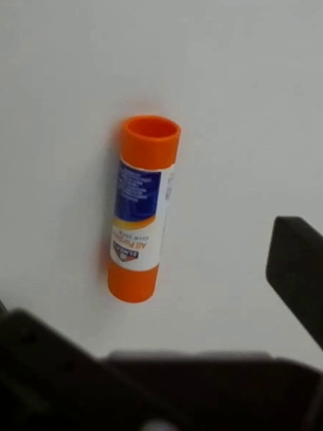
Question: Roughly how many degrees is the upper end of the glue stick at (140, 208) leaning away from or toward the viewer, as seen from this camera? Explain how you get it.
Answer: Ends: upper (151, 115); lower (128, 302)
Axis, lower to upper (right, down, forward): x=0.13, y=-0.84, z=-0.52
Result: 32° toward.

